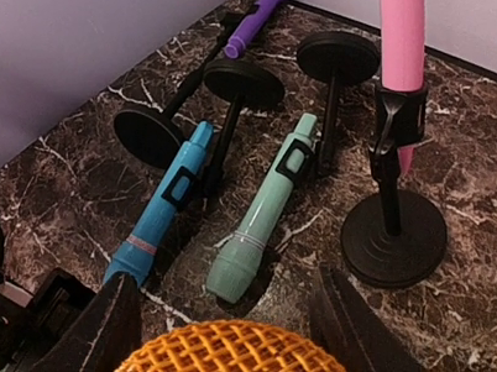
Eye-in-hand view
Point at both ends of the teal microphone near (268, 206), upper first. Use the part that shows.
(312, 114) and (220, 297)
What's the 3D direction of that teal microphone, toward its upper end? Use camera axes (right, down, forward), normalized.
(0.44, -0.85, 0.29)
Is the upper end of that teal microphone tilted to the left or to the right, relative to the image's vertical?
To the right.
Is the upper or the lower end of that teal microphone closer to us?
The lower end.
